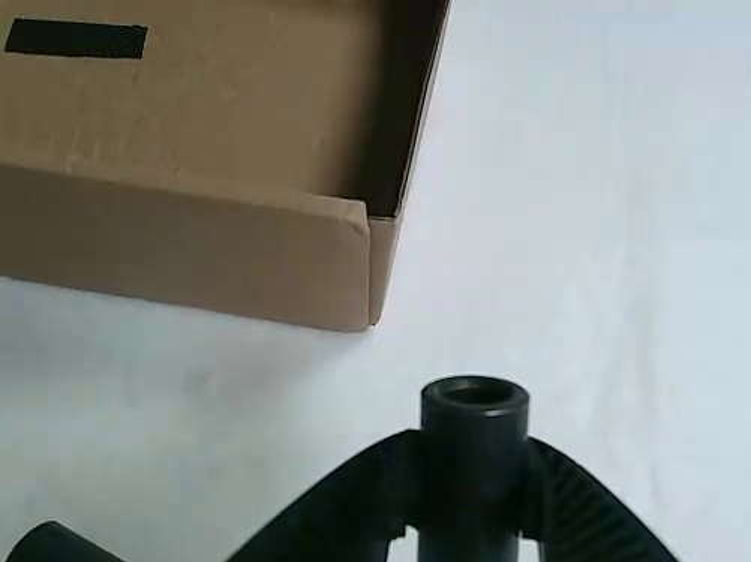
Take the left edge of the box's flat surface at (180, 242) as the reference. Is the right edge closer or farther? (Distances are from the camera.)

Closer.

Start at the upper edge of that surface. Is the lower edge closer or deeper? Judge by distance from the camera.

Deeper.

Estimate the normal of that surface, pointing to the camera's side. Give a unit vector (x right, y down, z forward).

x=-0.20, y=0.84, z=-0.51

